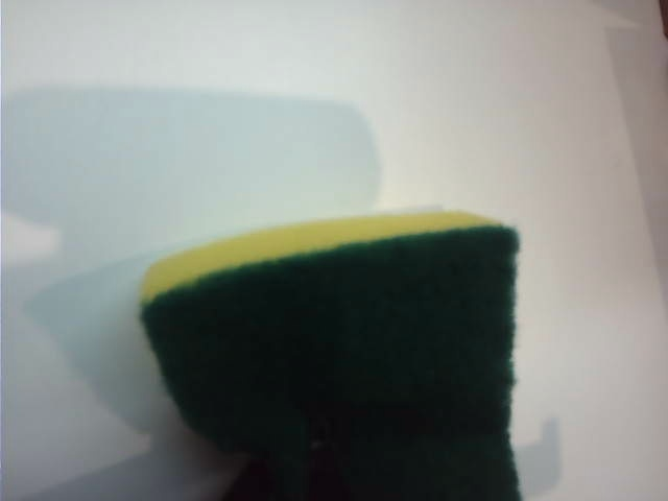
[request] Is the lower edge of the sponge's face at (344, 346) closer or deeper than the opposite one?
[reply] Deeper.
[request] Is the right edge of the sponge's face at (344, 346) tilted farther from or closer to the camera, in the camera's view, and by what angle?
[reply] Farther from the camera by 14°.
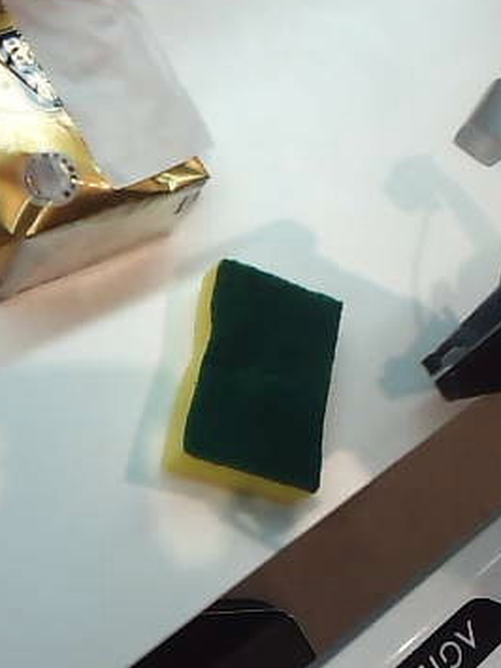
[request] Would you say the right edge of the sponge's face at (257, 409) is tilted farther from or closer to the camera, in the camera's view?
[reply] Farther from the camera.
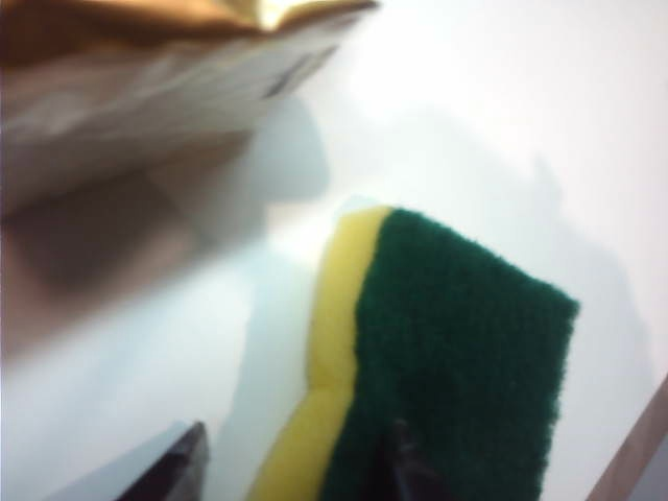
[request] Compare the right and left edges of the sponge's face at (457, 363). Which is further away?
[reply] The right edge.
